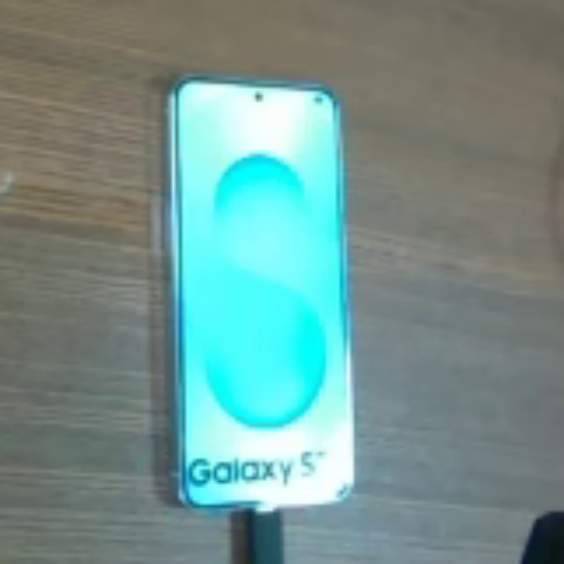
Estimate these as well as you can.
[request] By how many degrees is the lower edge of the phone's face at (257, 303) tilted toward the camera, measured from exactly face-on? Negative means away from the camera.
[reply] 1
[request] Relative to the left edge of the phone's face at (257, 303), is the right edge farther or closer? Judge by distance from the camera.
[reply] farther
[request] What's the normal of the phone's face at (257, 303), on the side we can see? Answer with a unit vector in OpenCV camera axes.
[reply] x=0.57, y=-0.03, z=-0.82
